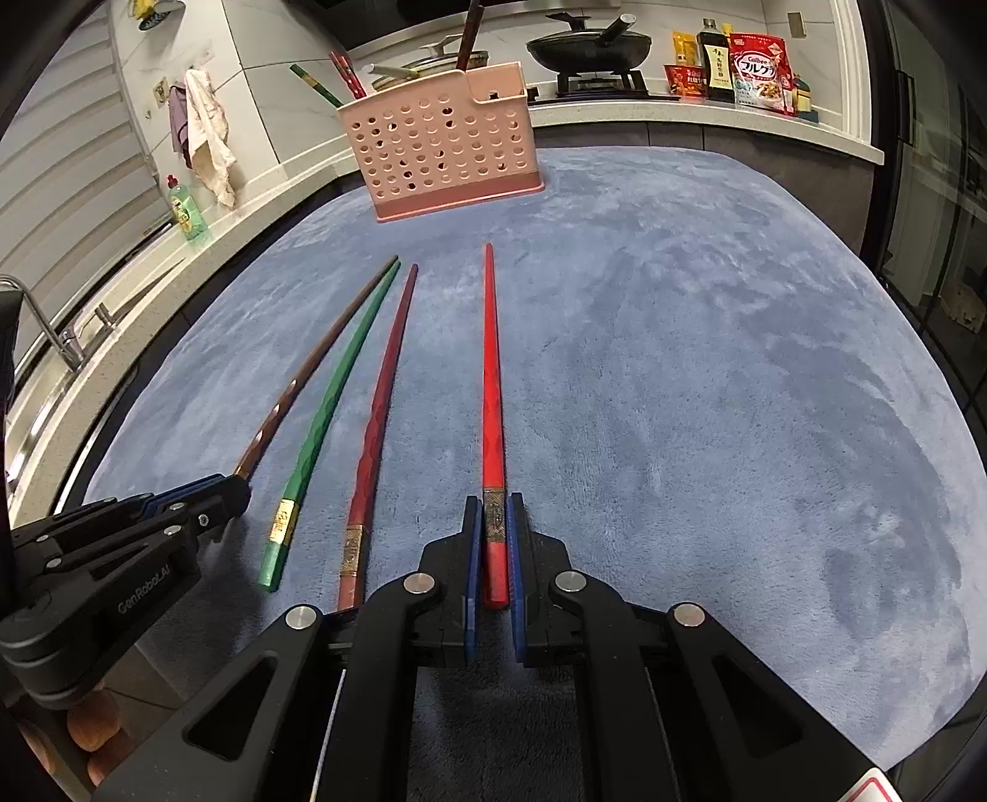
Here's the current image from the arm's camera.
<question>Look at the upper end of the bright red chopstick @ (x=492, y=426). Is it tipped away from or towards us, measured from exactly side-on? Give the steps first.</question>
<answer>Ends: upper (x=488, y=243); lower (x=497, y=609)
Axis, lower to upper (right, down, forward): [-0.02, -0.71, 0.70]
Result: Away from us</answer>
